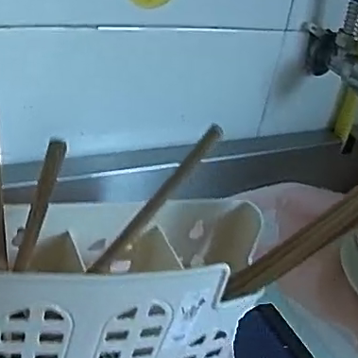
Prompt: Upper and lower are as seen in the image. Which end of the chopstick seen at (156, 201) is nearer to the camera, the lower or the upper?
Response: The upper end.

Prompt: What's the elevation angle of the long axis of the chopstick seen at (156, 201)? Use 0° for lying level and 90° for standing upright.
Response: 64 degrees.

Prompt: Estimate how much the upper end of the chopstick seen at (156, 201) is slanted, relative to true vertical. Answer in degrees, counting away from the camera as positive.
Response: 10

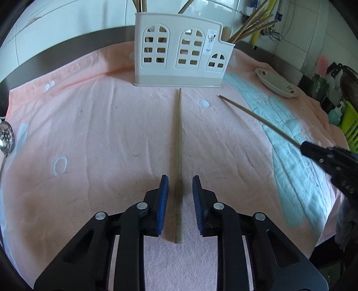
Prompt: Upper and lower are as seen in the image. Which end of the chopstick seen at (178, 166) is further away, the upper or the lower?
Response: The upper end.

